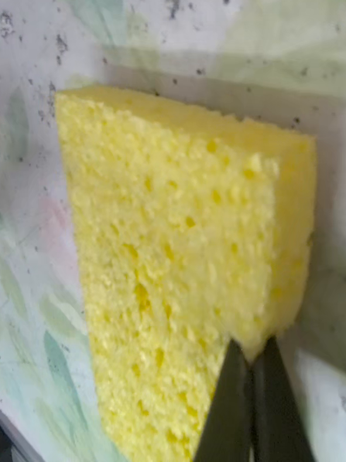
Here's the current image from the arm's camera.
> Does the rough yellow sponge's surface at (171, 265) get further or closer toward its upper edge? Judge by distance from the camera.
Closer.
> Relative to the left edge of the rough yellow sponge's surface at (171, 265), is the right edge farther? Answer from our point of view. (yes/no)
No.
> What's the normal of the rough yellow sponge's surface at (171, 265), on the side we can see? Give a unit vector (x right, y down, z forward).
x=-0.74, y=0.38, z=-0.56
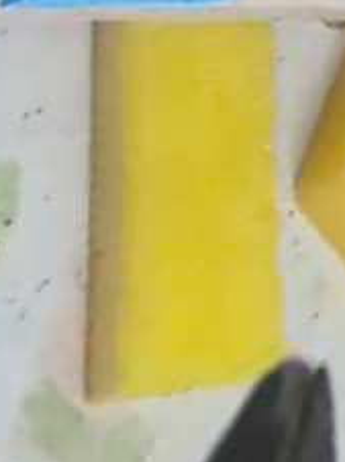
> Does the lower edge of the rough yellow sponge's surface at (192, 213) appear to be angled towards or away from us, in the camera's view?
Towards.
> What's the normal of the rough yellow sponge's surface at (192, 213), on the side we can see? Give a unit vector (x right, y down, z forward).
x=0.69, y=-0.09, z=-0.72
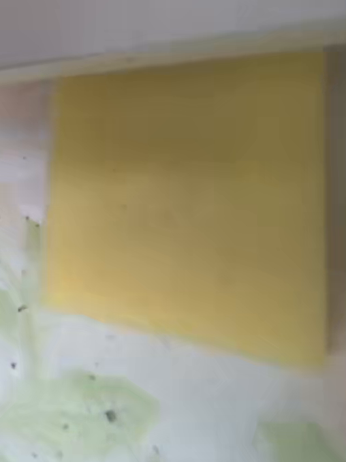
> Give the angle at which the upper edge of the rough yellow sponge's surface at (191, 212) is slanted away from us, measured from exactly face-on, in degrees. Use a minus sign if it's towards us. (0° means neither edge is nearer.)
2
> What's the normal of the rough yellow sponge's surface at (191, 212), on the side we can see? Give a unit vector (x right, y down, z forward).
x=-0.19, y=-0.01, z=-0.98
